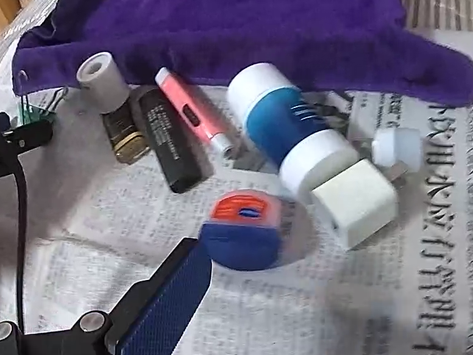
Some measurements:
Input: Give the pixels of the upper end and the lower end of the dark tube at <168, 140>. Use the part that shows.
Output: <150, 89> and <188, 189>
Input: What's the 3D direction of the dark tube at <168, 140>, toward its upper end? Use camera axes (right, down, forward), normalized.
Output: (-0.41, -0.72, 0.56)
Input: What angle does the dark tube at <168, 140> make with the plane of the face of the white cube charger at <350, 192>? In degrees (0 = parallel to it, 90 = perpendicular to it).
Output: 2 degrees
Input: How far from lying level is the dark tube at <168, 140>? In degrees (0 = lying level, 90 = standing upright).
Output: 0 degrees
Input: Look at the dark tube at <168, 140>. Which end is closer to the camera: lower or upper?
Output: lower
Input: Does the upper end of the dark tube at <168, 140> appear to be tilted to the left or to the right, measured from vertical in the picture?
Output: left
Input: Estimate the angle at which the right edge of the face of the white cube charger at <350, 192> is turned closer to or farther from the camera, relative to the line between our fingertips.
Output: 1 degree farther
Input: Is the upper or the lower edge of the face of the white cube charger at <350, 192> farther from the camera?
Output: upper
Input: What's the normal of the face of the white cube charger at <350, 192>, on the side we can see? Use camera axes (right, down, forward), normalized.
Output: (-0.29, -0.45, -0.85)
